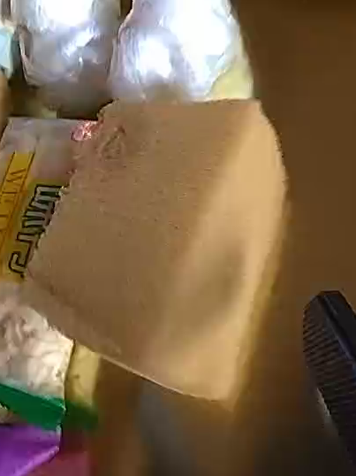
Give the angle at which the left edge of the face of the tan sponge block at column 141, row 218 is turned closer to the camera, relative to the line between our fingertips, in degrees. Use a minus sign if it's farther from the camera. -16
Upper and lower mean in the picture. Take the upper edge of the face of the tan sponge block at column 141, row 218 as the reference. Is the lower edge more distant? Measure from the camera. nope
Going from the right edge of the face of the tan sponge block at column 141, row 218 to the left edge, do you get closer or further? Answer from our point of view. further
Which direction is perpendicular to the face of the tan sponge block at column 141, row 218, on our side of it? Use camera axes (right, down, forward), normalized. (-0.22, -0.56, -0.80)
